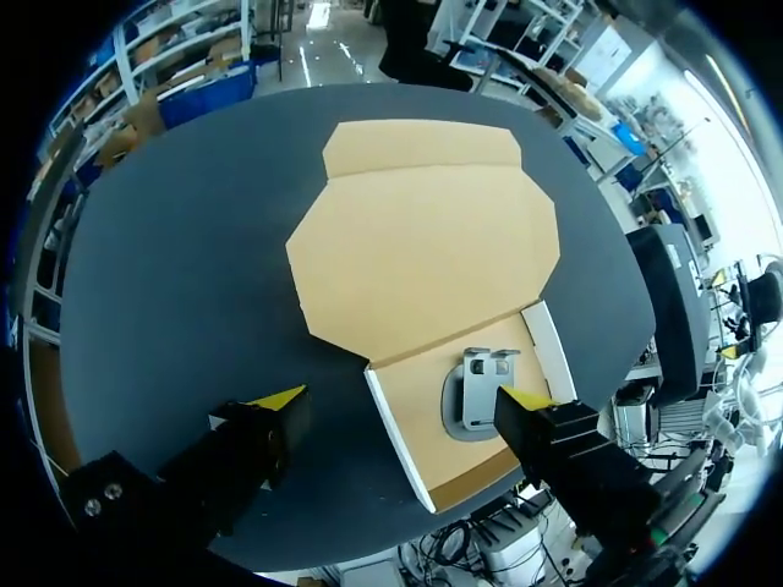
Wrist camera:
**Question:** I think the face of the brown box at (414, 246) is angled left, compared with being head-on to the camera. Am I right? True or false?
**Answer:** false

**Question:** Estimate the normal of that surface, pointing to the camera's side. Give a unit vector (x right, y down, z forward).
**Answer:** [0.35, 0.17, -0.92]

